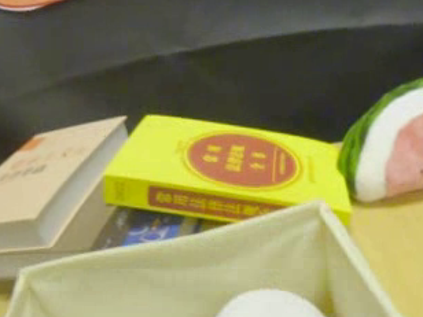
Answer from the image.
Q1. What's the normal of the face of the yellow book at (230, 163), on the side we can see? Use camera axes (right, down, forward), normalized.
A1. (0.15, -0.83, -0.53)

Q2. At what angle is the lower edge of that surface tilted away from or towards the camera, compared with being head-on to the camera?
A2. 57° towards

